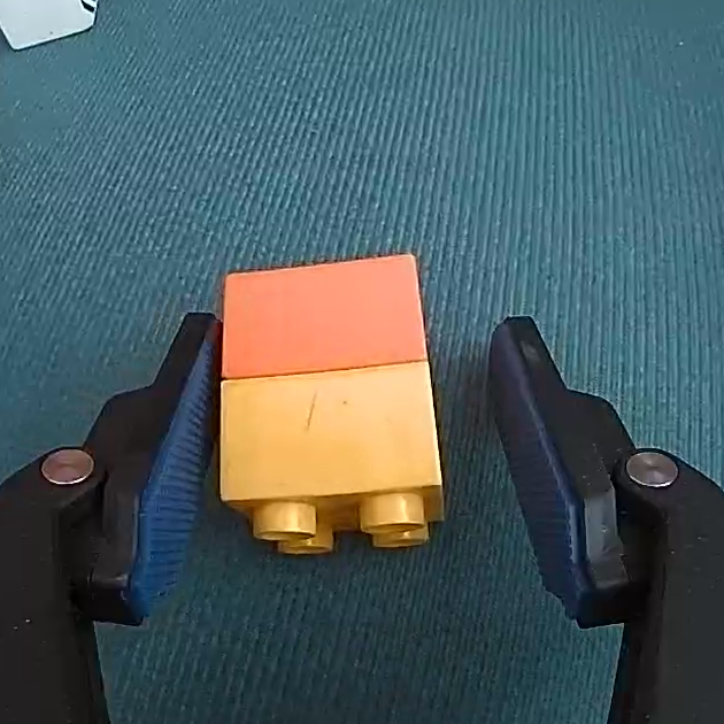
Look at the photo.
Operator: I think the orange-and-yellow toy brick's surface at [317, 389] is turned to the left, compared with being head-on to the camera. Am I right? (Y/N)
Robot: Y
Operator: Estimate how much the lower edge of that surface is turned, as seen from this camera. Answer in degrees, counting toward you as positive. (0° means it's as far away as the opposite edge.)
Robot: 17
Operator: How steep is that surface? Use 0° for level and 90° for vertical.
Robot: 4°
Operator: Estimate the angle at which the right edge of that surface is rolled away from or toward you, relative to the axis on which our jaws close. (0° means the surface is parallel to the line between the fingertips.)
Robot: toward me by 7°
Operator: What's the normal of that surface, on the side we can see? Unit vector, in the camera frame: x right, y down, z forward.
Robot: [-0.11, -0.32, -0.94]
